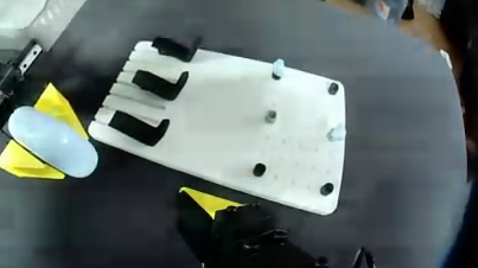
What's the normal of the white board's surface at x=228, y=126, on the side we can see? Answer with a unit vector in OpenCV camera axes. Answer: (0.10, -0.44, -0.89)
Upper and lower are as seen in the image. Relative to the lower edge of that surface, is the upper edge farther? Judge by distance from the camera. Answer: Yes.
